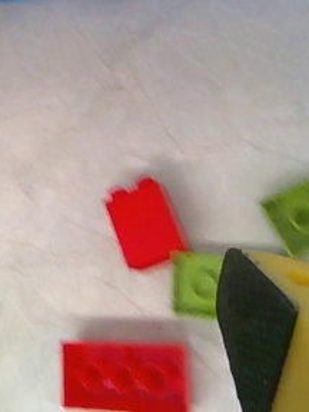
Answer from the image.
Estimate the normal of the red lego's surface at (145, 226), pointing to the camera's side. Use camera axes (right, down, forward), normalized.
[-0.22, -0.13, -0.97]

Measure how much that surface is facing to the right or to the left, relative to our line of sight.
13 degrees to the left

